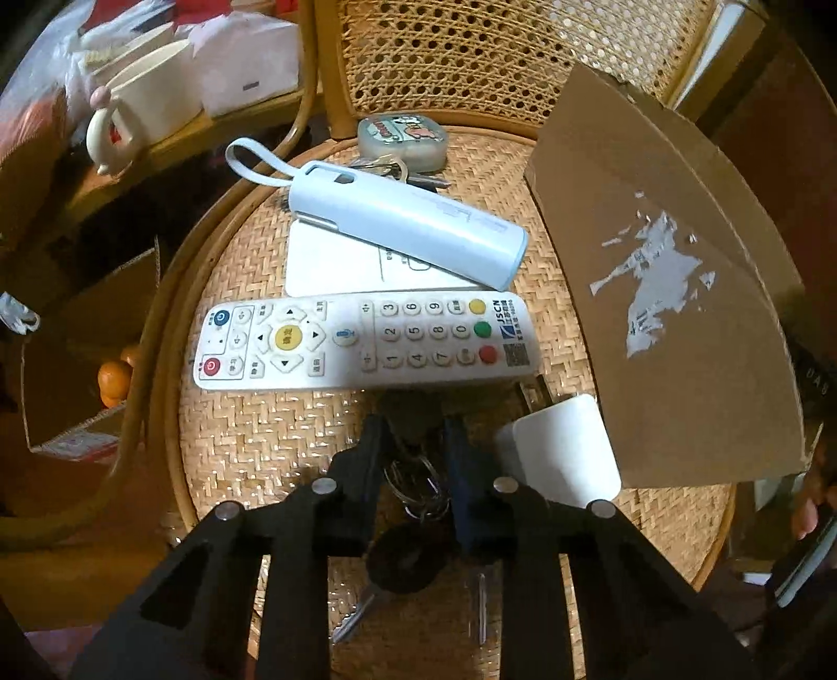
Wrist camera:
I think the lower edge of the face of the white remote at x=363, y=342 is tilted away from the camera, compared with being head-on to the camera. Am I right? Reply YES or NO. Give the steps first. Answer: Normal (right, down, forward): x=0.09, y=-0.38, z=-0.92
Result: NO
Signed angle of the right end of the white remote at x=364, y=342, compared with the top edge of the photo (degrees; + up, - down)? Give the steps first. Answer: Ends: right x=538, y=331; left x=191, y=352
Result: 3
